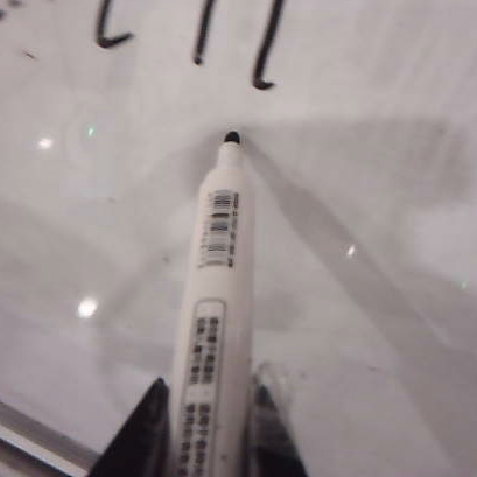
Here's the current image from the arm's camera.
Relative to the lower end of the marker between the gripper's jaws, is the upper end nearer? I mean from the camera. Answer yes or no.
no
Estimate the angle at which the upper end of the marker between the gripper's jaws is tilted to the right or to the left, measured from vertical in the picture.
5° right
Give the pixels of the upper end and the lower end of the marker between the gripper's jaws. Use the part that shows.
(231, 131) and (202, 476)
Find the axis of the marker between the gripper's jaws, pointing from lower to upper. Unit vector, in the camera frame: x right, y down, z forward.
[0.04, -0.71, 0.71]
